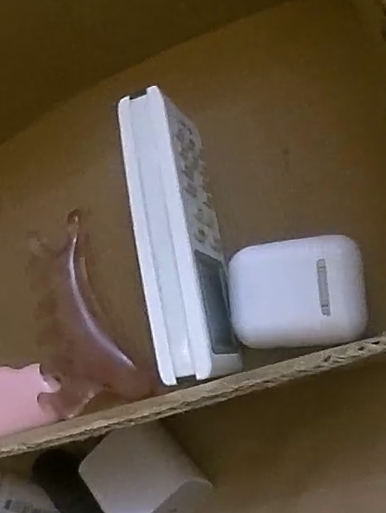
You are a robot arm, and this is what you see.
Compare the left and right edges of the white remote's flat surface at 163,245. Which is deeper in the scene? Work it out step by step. Normal (right, down, forward): (-0.36, -0.17, -0.92)
Result: Left.
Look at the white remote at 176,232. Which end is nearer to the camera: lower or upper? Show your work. Ends: lower 202,379; upper 152,86
Axis, upper to lower (right, down, forward): (0.17, 0.95, -0.25)
Result: Lower.
